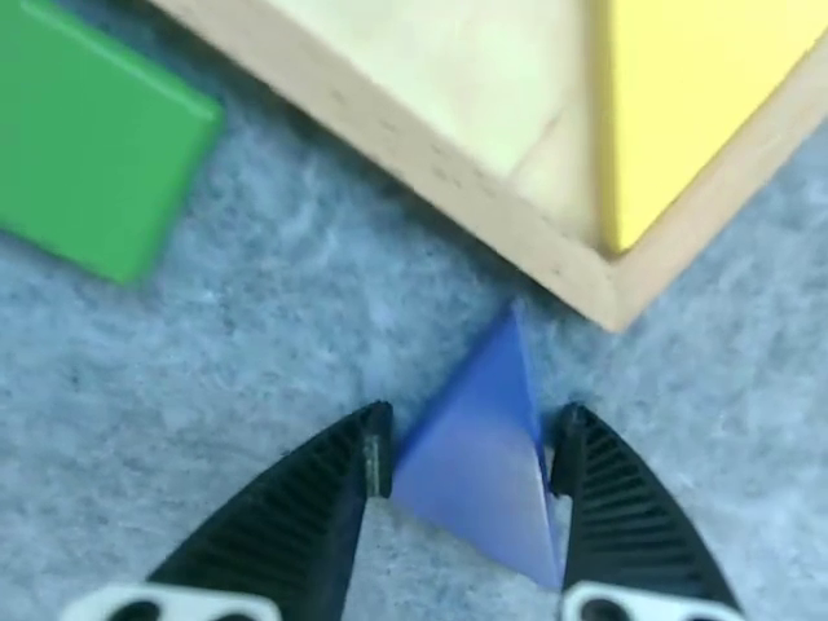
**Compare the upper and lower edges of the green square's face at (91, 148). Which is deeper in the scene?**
lower

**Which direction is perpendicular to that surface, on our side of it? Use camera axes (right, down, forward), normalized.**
(-0.01, 0.42, -0.91)

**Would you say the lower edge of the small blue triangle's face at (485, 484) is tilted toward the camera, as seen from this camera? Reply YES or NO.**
NO

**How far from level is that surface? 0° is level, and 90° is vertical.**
4 degrees

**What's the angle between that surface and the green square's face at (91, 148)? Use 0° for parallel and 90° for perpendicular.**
6 degrees

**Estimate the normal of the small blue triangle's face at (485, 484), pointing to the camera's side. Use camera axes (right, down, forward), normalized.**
(-0.09, 0.36, -0.93)

